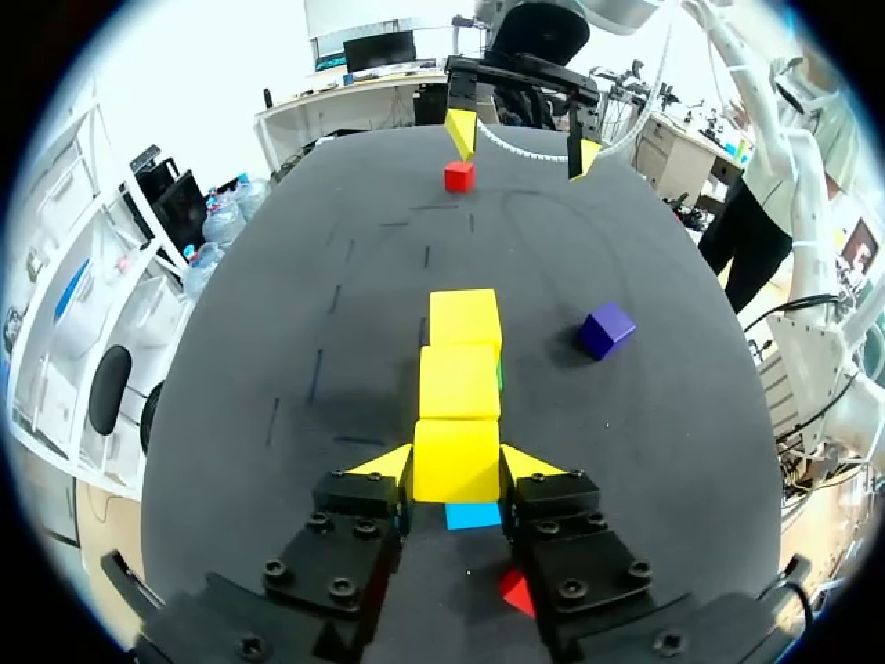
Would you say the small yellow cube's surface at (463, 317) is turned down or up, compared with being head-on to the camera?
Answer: up
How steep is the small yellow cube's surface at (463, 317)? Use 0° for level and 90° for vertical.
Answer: 0°
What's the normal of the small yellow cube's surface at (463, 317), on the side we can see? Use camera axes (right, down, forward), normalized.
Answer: (-0.05, -0.54, -0.84)
